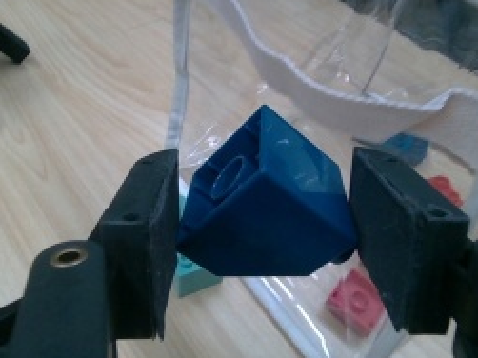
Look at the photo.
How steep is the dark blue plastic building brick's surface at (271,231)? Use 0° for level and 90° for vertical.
75°
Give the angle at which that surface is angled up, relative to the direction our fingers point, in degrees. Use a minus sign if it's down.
-11
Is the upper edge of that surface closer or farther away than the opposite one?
Closer
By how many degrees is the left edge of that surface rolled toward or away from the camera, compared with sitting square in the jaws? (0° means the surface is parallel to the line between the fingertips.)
Away by 4°
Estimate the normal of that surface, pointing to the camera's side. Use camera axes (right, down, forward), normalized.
(-0.05, 0.54, -0.84)
